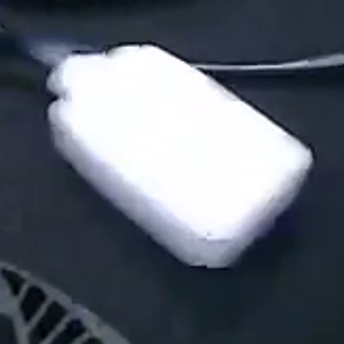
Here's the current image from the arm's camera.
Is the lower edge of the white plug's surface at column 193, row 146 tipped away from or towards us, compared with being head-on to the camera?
towards
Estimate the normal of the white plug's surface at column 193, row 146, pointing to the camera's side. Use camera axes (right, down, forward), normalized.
x=0.01, y=-0.44, z=-0.90
